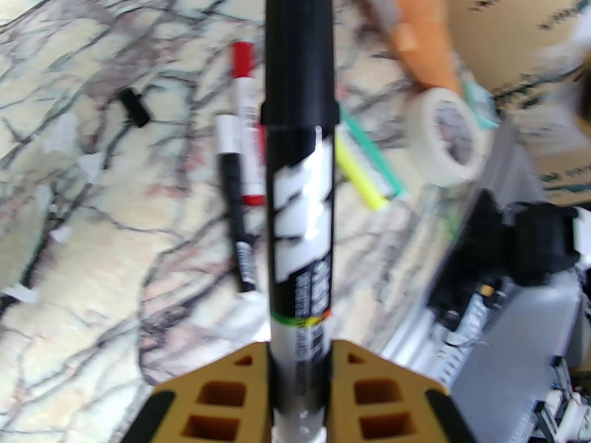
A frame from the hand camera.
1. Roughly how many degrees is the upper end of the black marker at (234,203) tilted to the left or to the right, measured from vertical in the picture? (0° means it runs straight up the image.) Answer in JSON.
{"direction": "left", "degrees": 8}
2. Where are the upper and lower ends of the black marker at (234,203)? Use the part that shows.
(224,114) and (248,291)
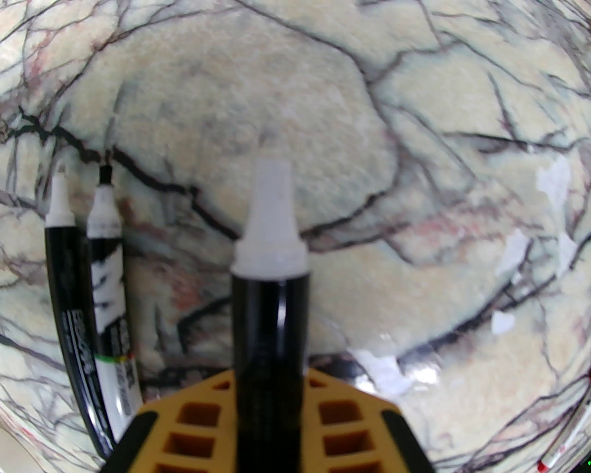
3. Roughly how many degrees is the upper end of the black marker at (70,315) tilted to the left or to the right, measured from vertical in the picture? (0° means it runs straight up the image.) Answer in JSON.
{"direction": "left", "degrees": 9}
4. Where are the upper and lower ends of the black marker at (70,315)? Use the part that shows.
(63,164) and (111,457)
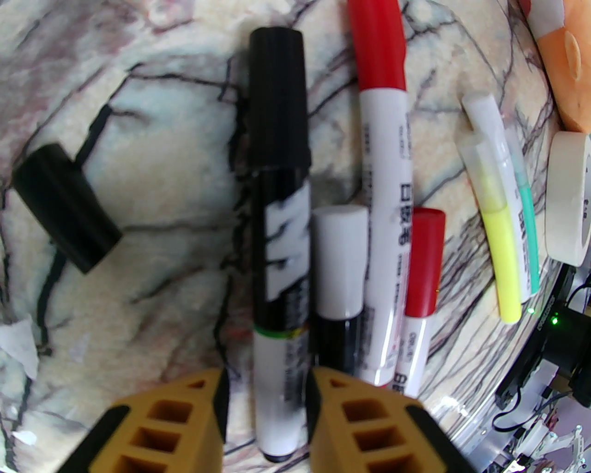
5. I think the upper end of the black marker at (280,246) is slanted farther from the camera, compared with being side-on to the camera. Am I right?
no
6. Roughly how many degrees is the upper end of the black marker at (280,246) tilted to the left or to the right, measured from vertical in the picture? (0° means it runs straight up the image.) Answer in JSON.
{"direction": "none", "degrees": 0}
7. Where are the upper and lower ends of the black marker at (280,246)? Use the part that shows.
(276,27) and (279,462)
